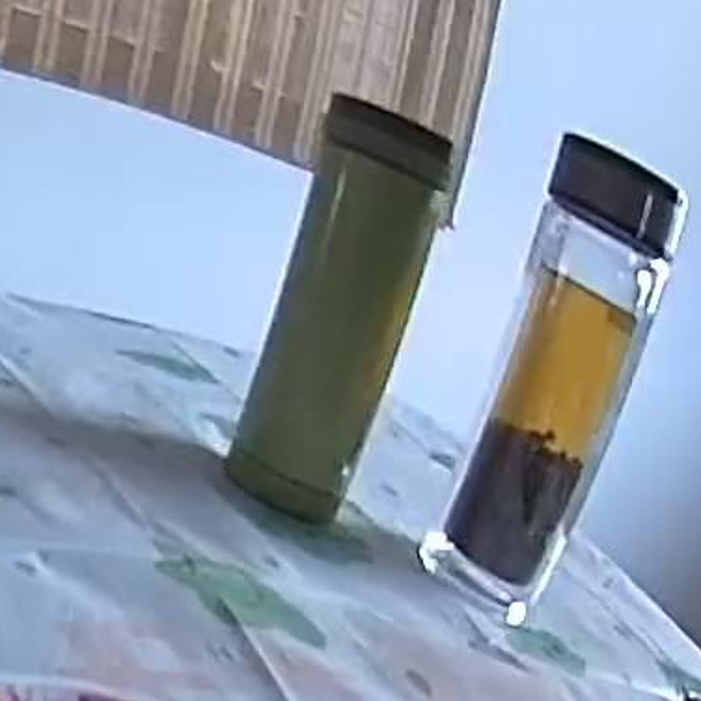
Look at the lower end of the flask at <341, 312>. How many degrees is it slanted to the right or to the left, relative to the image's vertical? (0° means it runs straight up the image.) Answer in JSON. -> {"direction": "left", "degrees": 17}
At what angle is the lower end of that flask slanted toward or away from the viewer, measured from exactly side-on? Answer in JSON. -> {"direction": "away", "degrees": 5}
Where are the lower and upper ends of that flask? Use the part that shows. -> <272, 509> and <396, 113>
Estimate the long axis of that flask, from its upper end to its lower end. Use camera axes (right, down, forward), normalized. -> x=-0.37, y=0.92, z=0.11
